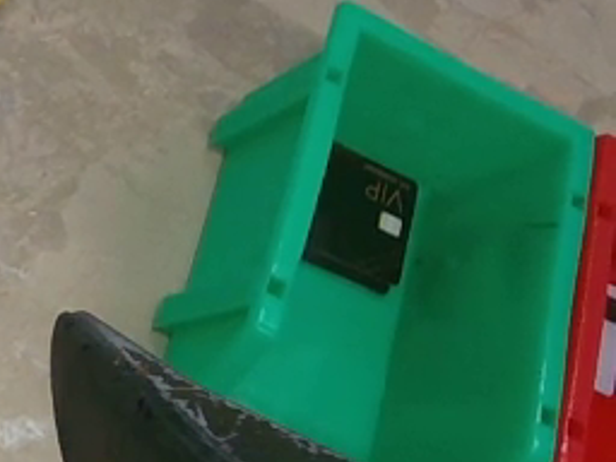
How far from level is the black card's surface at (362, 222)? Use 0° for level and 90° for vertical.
2°
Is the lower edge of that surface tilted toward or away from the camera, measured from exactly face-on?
Toward
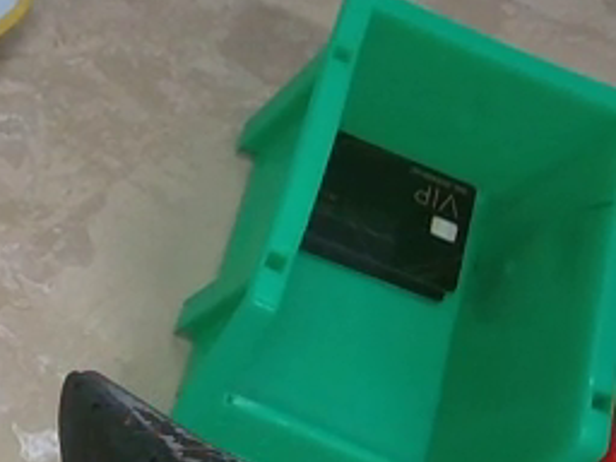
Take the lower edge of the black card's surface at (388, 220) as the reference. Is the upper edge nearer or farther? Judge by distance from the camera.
Farther
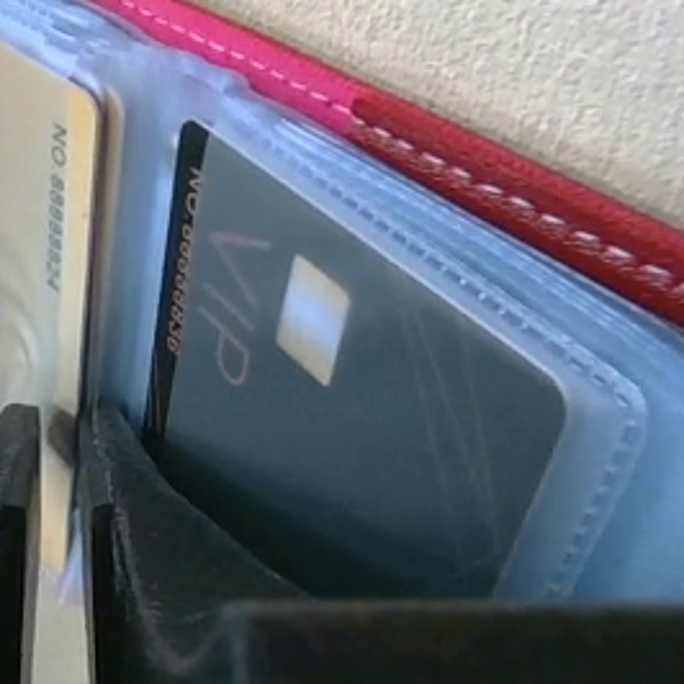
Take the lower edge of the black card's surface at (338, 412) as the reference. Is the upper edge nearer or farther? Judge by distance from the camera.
Nearer
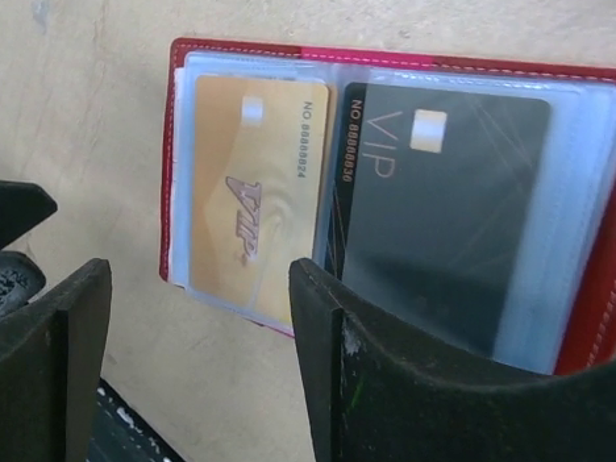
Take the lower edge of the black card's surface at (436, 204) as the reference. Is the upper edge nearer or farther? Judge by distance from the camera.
Nearer
